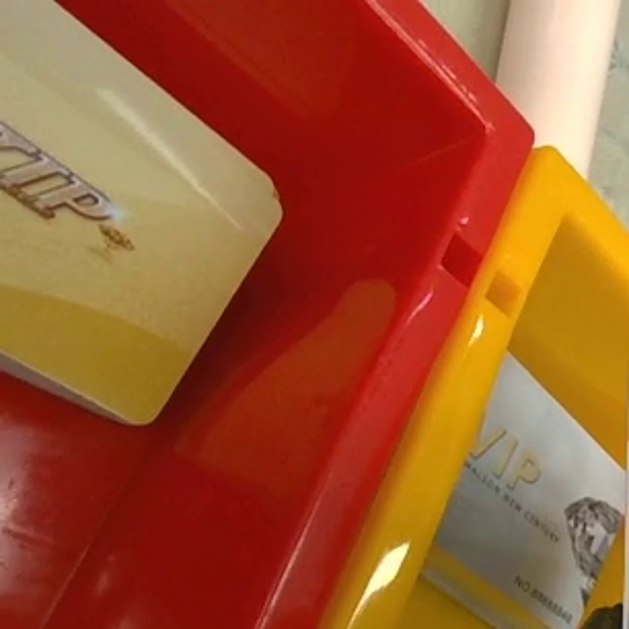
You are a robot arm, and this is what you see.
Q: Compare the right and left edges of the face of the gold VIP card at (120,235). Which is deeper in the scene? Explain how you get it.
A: Normal (right, down, forward): (0.48, -0.15, -0.86)
Result: The right edge.
